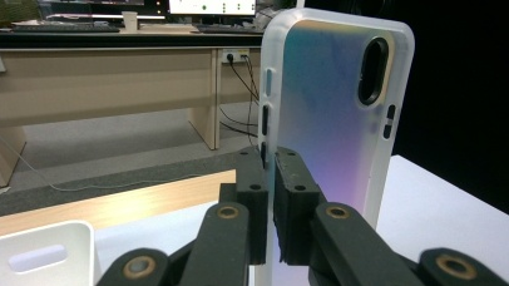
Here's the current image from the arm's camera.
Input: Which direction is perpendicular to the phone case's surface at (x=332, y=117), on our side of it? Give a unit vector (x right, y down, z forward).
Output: (0.26, 0.32, -0.91)
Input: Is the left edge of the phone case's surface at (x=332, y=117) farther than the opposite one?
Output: no
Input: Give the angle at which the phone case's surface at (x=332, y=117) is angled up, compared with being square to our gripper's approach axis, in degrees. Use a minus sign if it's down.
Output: -3
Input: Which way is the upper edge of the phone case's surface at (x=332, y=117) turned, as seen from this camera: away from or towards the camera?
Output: towards
